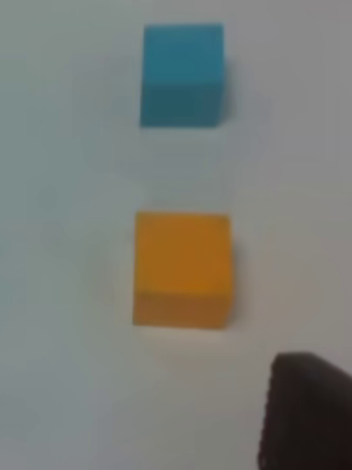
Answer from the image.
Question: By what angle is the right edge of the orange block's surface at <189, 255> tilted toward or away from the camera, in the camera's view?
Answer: 7° away

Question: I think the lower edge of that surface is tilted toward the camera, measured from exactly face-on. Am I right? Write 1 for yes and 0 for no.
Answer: 1

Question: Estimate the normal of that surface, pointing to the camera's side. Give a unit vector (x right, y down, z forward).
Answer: [0.09, -0.49, -0.87]

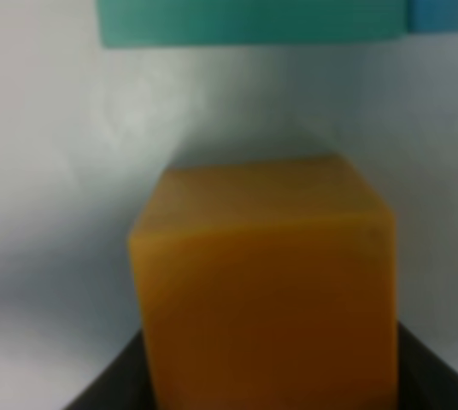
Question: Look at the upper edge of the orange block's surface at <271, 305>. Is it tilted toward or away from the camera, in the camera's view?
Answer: Toward

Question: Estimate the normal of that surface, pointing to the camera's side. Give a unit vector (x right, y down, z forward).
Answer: [-0.02, 0.33, -0.94]

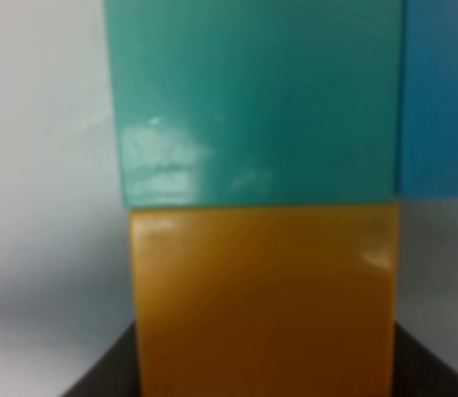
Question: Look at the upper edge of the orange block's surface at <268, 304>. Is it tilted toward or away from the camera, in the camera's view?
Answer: Toward

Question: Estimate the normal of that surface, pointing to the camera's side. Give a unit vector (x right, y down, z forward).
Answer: [-0.03, 0.20, -0.98]

